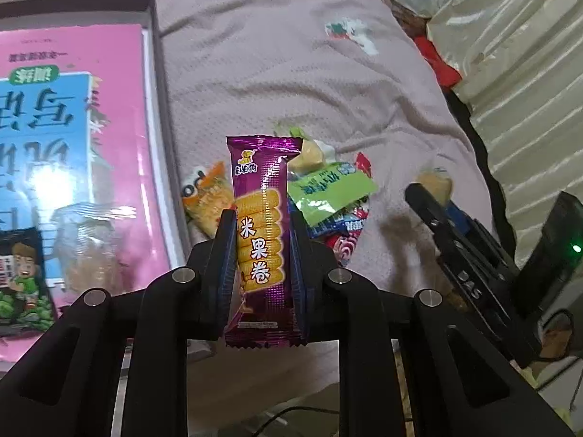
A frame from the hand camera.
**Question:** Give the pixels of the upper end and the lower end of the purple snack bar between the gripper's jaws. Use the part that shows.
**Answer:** column 258, row 135 and column 267, row 346

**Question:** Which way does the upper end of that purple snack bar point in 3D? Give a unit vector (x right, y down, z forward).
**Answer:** (-0.07, -0.98, 0.16)

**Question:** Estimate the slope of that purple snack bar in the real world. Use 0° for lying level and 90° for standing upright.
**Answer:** 3°

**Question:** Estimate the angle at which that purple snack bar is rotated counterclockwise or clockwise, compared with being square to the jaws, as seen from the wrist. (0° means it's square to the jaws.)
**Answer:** counterclockwise by 3°

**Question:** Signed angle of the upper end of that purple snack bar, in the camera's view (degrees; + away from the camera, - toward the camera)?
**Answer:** 6

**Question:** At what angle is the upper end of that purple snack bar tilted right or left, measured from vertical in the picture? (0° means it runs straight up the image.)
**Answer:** left by 2°

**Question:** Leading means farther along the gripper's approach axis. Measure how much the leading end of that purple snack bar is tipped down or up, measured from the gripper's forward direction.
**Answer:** up by 50°

